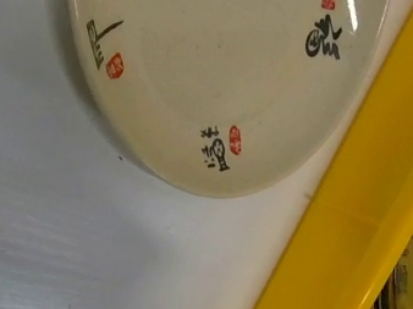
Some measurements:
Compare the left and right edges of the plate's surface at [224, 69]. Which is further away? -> right
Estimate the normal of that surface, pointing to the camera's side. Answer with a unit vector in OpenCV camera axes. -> x=0.62, y=0.21, z=-0.76
